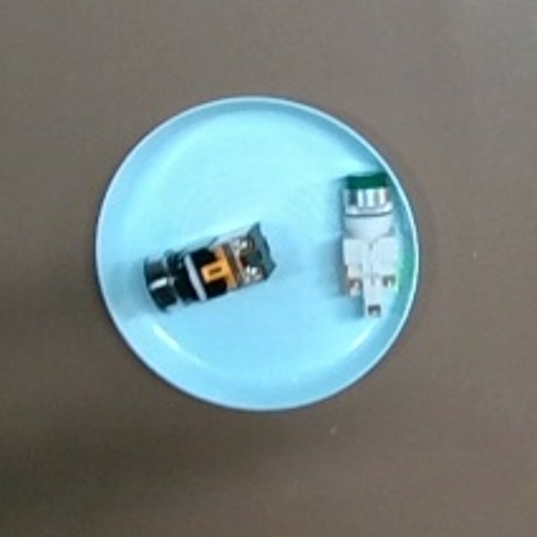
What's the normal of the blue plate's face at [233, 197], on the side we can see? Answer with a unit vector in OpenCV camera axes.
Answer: [-0.11, 0.22, -0.97]
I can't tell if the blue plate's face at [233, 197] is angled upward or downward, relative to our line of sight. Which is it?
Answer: down
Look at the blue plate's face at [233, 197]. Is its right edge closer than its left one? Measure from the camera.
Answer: yes
